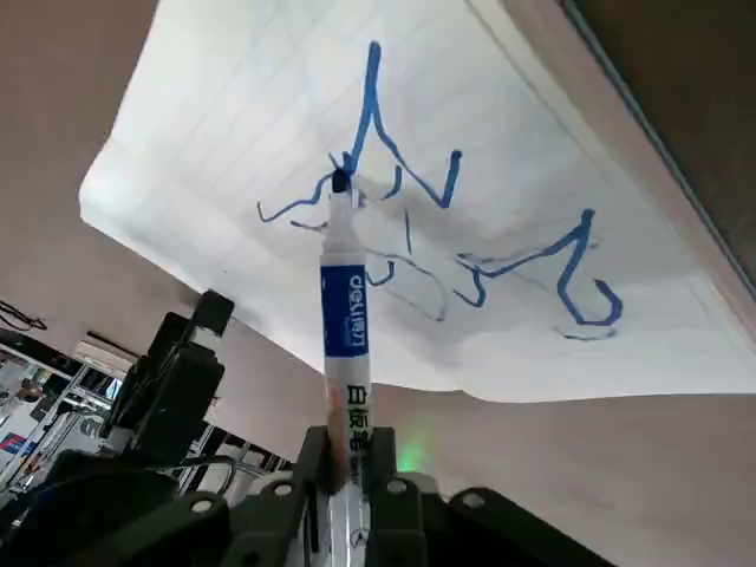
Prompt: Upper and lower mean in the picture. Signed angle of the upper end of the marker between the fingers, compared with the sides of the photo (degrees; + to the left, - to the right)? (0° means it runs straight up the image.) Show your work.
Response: Ends: upper column 339, row 169; lower column 354, row 565
Result: 2

